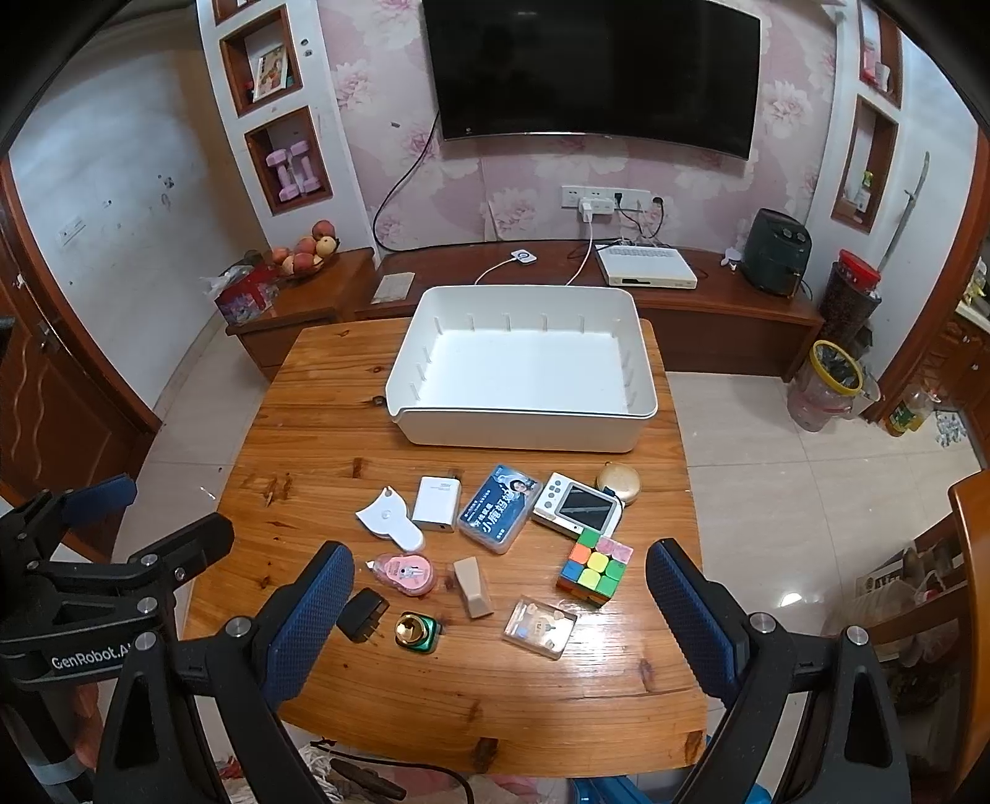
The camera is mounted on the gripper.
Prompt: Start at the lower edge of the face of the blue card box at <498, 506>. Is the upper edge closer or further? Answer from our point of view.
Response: further

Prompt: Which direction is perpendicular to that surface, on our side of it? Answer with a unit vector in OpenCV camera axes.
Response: (-0.10, -0.63, -0.77)

